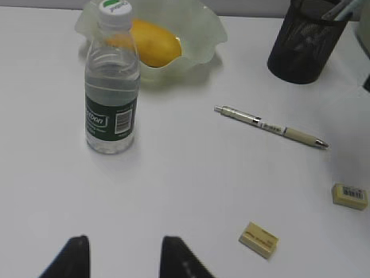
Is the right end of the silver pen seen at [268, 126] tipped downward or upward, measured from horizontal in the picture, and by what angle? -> 19 deg downward.
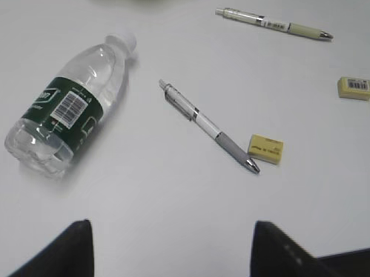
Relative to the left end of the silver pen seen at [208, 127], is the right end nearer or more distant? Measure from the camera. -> Nearer.
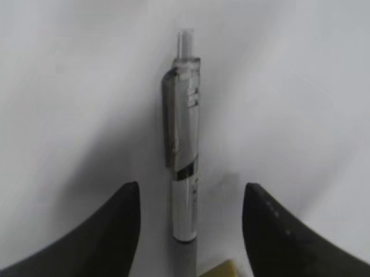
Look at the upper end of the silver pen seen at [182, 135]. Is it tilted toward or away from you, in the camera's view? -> Toward me.
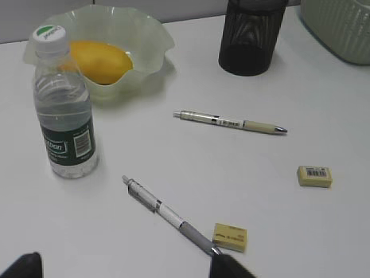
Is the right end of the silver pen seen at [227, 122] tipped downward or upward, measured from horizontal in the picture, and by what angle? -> 10 deg downward.
